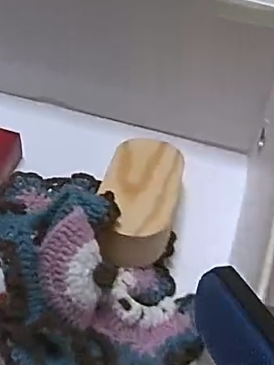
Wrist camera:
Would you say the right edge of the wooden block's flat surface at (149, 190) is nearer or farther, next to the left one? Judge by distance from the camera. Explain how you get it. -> Normal (right, down, forward): x=0.10, y=-0.78, z=-0.62
Result: Farther
